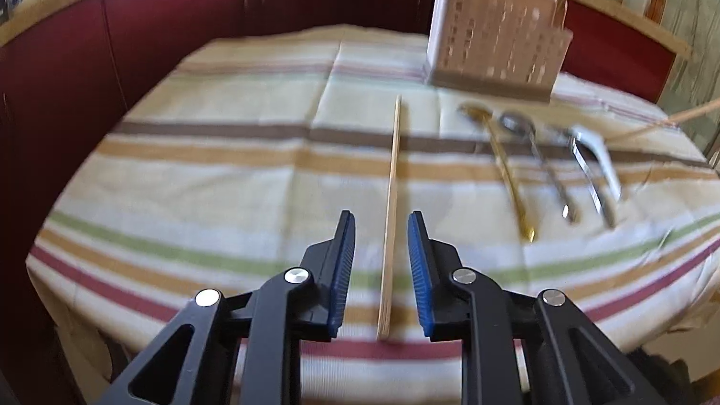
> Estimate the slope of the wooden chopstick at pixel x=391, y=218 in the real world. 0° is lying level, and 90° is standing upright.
0°
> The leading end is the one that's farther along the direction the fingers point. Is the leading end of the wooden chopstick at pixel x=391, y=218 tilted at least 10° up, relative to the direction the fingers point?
yes
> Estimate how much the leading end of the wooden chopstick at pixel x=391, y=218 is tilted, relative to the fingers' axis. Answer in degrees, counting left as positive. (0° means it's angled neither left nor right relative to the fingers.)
-5
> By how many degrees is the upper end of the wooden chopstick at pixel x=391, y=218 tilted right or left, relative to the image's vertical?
right by 4°
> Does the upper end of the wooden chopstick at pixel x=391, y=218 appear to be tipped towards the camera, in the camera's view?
no
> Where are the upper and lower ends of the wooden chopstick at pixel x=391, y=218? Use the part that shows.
x=398, y=95 and x=382, y=340
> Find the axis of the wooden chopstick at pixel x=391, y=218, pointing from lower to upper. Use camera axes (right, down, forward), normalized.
[0.12, -0.75, 0.65]
